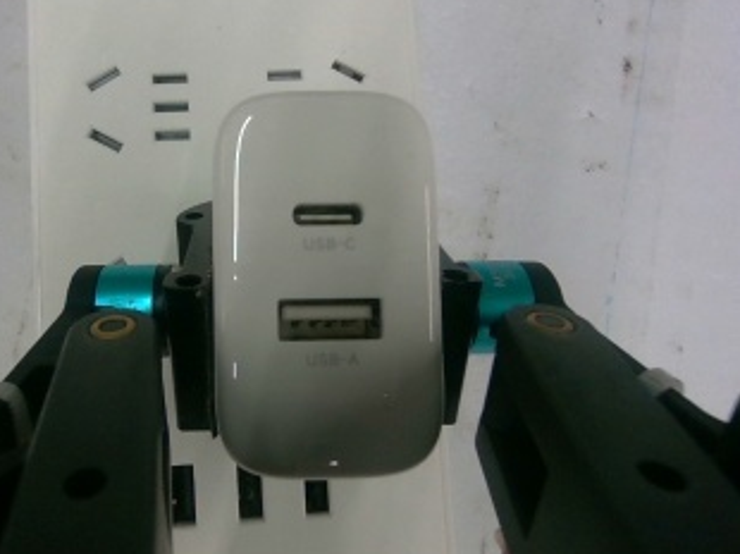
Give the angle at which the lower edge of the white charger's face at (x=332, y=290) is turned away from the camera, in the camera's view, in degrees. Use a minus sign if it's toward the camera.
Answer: 0
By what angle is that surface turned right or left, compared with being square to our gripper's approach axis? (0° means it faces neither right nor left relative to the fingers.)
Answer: 0°
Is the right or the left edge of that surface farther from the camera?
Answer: Right
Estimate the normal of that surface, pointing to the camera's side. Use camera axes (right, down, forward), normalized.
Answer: x=0.22, y=-0.02, z=-0.98
